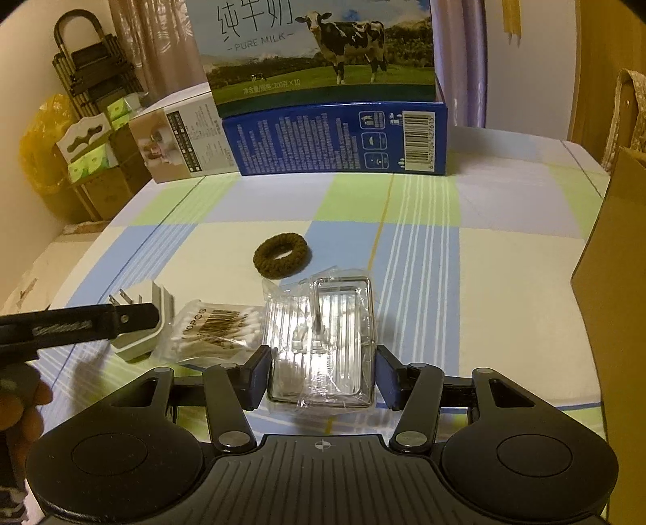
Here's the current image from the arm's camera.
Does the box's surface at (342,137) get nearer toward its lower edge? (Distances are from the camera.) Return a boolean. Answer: false
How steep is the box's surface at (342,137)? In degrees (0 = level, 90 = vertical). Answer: 88 deg
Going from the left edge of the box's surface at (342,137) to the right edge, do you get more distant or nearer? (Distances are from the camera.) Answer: nearer
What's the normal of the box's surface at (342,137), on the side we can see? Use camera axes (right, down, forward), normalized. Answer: (-0.27, 0.69, -0.67)
